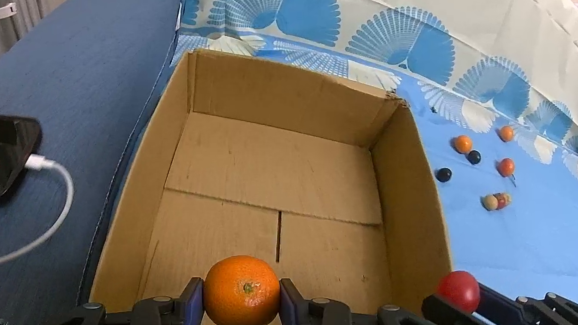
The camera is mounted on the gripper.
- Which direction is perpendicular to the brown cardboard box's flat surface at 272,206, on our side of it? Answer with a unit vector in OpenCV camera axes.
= x=0.26, y=-0.62, z=-0.75
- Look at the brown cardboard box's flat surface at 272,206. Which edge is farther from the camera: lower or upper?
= the upper edge
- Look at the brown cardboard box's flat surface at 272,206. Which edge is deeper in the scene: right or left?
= the right edge
